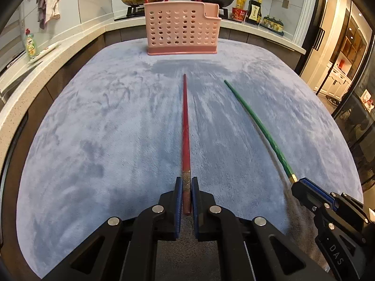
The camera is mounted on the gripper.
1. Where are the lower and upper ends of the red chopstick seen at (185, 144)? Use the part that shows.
(187, 215) and (184, 74)
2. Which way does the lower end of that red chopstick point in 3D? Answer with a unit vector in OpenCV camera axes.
(0.02, 0.78, -0.63)
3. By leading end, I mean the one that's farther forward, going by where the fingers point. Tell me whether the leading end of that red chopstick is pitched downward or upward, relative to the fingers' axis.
Upward
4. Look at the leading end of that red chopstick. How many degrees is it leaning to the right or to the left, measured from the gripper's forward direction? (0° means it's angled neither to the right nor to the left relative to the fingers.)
1° to the left
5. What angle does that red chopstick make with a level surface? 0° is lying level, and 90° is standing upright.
4°
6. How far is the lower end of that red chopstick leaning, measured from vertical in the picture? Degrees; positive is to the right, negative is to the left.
1
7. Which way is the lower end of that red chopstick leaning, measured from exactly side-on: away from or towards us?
Towards us
